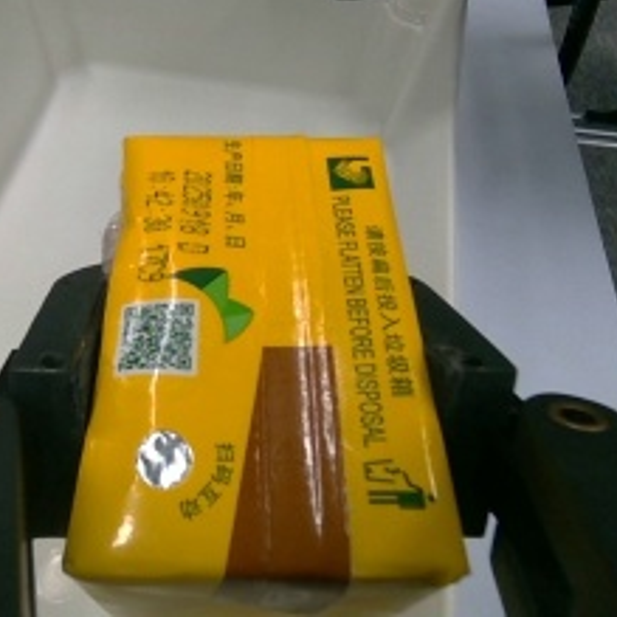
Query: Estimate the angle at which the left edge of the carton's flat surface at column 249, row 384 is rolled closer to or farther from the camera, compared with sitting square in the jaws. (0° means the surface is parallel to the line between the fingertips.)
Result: farther by 2°
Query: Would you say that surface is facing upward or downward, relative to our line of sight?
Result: up
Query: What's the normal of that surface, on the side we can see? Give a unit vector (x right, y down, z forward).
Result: x=0.14, y=-0.51, z=-0.85
